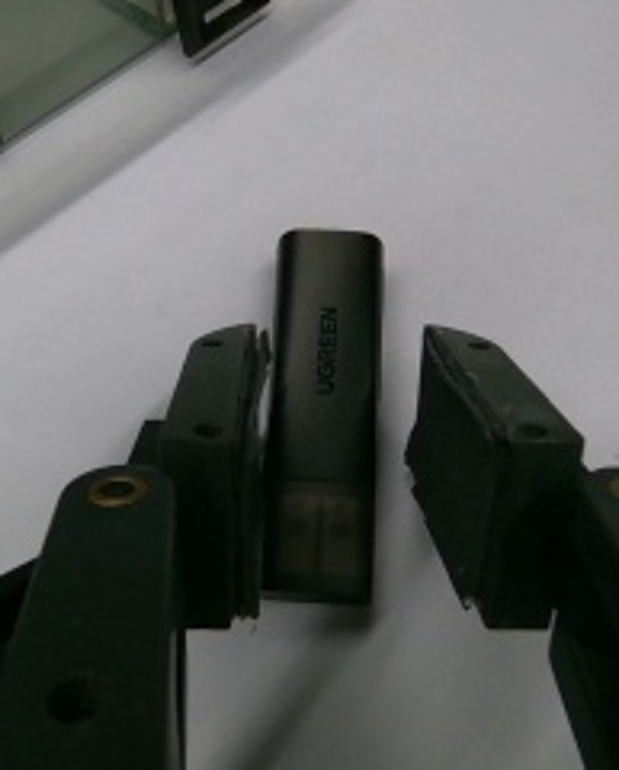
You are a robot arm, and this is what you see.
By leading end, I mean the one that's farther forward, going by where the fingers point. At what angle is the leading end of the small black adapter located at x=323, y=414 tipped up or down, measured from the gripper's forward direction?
up by 48 degrees

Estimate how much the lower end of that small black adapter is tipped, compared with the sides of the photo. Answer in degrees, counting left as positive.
2

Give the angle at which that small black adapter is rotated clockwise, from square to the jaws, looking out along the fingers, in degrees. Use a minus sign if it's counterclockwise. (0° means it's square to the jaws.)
4

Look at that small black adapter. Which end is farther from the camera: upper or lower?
upper

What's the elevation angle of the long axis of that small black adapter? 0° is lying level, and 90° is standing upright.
3 degrees

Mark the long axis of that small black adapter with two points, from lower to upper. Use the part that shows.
x=315, y=602 and x=331, y=230

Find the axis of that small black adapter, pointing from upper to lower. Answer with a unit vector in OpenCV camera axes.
(-0.05, 0.91, -0.41)

